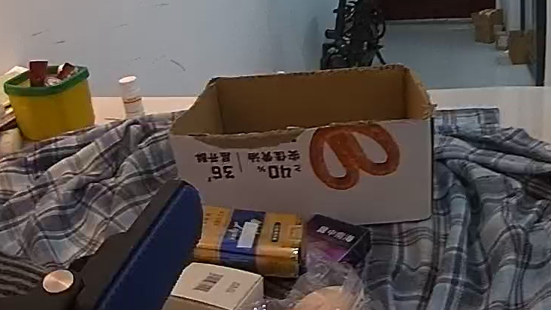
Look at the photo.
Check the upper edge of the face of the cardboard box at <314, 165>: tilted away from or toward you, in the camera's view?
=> Toward
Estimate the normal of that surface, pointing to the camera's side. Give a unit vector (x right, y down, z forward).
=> [-0.18, 0.46, -0.87]
